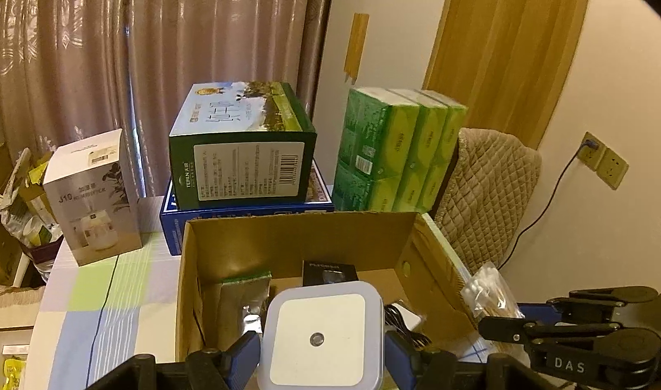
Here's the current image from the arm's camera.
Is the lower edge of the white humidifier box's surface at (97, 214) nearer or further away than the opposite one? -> Further away
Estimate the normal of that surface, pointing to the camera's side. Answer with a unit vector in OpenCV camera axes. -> (0.50, 0.56, -0.66)
